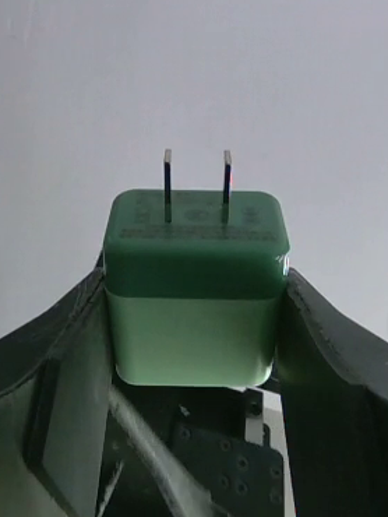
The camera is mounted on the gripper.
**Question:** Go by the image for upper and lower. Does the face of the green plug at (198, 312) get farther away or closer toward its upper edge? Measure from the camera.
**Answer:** Closer

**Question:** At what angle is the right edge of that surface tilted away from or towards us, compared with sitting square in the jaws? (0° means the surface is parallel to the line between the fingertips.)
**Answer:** 0°

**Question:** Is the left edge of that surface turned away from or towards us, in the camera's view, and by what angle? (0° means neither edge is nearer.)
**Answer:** 0°

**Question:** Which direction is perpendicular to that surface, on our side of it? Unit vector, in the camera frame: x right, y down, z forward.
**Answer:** (-0.01, 0.63, -0.78)

